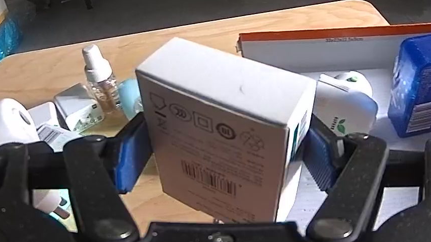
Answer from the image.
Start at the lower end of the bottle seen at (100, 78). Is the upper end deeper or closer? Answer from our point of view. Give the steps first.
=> Ends: upper (88, 45); lower (114, 110)
Axis, lower to upper (right, down, forward): (-0.25, -0.82, -0.52)
Result: closer
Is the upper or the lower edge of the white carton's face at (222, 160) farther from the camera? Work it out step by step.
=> Normal (right, down, forward): (-0.50, 0.61, -0.61)
Result: lower
